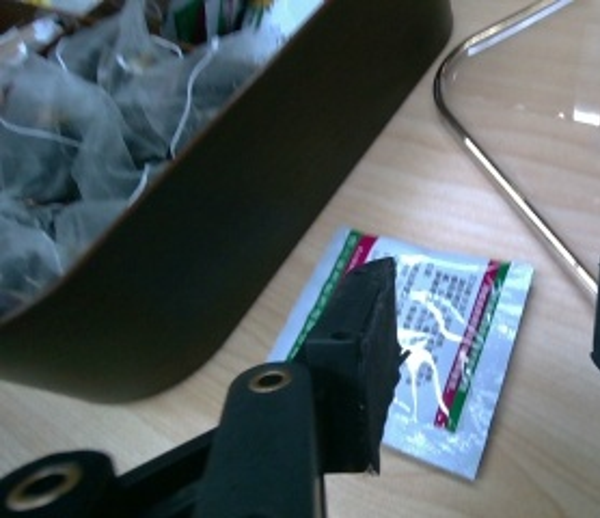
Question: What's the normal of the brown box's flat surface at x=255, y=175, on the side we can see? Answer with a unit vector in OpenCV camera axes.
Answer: (0.72, 0.35, -0.60)

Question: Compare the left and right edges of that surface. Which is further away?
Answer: The right edge.

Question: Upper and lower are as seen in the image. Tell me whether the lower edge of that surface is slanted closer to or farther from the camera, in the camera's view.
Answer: Farther from the camera.

